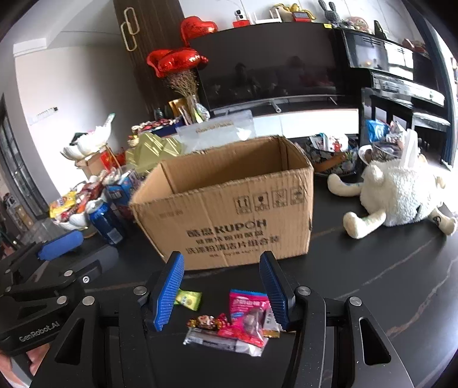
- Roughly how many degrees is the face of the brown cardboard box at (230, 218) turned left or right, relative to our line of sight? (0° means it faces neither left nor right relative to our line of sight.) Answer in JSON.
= {"direction": "none", "degrees": 0}
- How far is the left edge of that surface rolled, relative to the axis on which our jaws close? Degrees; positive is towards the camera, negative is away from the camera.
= -2
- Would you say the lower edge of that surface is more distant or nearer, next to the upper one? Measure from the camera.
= more distant
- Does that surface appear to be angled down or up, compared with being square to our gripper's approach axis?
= down
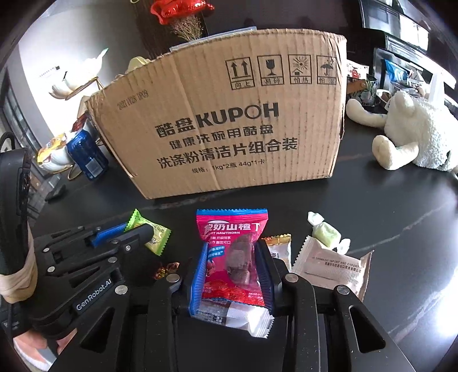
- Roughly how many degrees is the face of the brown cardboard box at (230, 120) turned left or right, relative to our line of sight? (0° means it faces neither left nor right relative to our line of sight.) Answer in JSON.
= {"direction": "left", "degrees": 2}
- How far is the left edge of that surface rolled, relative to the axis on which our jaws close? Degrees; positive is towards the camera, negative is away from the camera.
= -1
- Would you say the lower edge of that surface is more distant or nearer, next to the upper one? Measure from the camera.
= more distant
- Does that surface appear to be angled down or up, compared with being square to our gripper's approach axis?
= down
